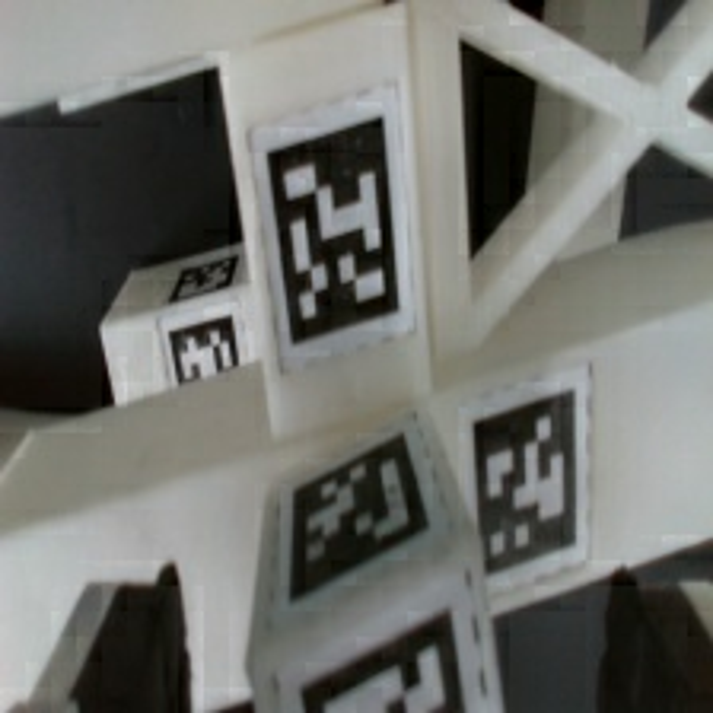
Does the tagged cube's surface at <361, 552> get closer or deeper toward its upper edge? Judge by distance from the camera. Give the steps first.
Normal (right, down, forward): x=-0.30, y=-0.90, z=-0.33
Result: deeper
